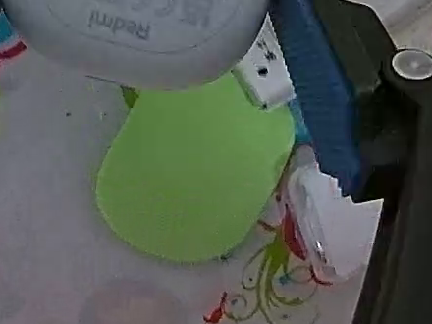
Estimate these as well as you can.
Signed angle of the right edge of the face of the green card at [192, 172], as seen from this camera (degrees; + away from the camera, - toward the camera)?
5
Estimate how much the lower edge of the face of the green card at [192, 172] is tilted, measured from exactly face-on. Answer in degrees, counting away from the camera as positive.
5
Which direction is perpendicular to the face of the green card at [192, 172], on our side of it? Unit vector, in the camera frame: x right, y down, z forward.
(0.13, 0.07, -0.99)
